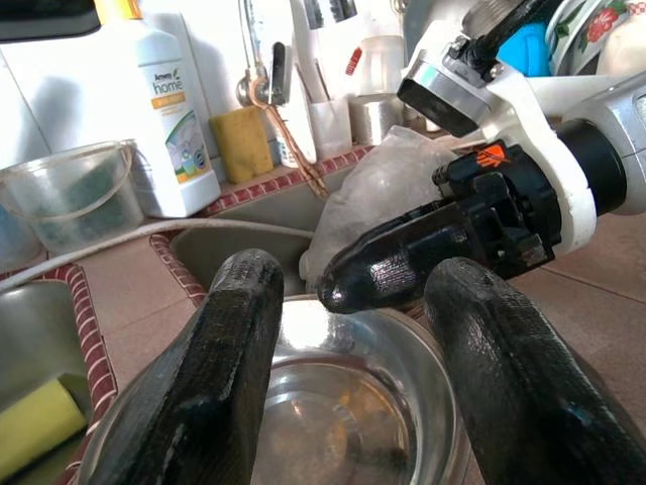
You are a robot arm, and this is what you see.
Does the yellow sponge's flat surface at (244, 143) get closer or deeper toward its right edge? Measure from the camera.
Deeper
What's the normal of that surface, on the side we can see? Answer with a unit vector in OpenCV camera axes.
x=0.56, y=0.21, z=-0.81
